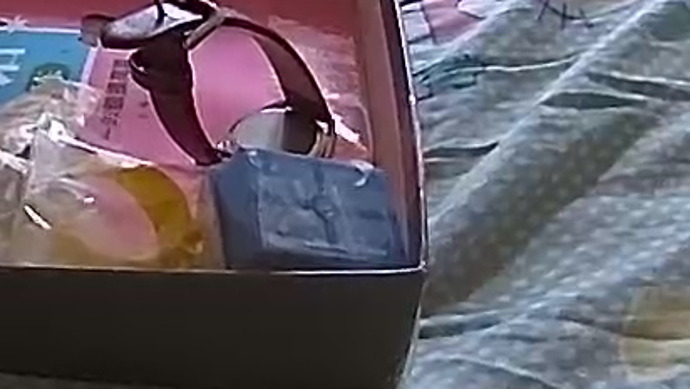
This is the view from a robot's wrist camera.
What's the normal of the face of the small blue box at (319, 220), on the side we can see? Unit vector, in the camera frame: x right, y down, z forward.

x=0.43, y=-0.58, z=-0.69

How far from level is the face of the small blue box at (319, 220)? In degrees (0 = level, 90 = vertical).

23°

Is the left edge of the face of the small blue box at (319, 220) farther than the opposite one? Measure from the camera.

No

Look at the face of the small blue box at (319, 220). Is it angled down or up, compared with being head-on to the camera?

Up

